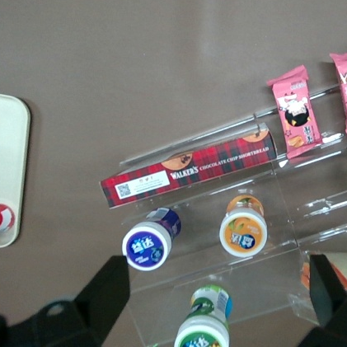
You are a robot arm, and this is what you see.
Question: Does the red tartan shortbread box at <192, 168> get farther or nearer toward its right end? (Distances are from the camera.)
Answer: Nearer.

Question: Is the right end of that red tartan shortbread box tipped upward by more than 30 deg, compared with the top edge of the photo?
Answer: No.

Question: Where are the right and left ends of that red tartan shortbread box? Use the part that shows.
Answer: <273, 143> and <104, 195>

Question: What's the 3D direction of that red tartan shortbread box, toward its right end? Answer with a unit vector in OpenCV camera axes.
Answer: [0.92, -0.28, -0.29]

